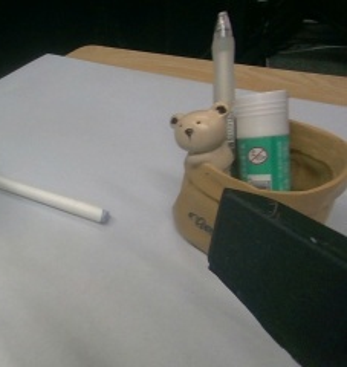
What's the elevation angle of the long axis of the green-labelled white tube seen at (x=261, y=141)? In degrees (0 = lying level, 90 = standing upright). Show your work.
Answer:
Ends: lower (x=264, y=191); upper (x=259, y=91)
Axis, upper to lower (right, down, forward): x=0.07, y=0.99, z=0.11
Up: x=0.02, y=-0.75, z=-0.67
Result: 54°.
